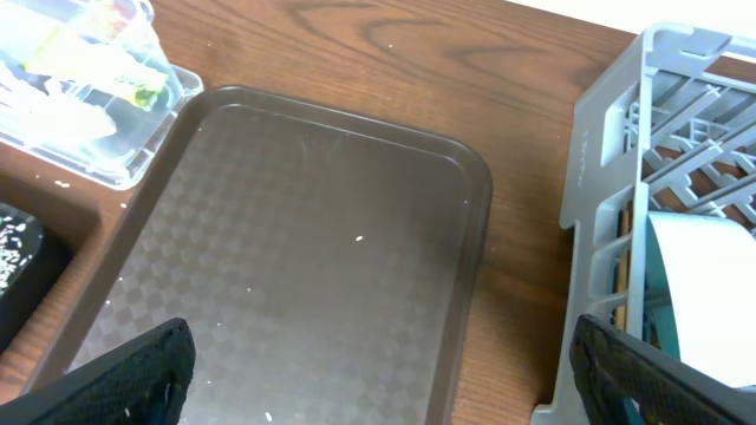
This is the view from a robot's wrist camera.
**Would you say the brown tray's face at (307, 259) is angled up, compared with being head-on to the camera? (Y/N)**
Y

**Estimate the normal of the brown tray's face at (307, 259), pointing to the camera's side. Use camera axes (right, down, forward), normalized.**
x=0.04, y=-0.37, z=-0.93

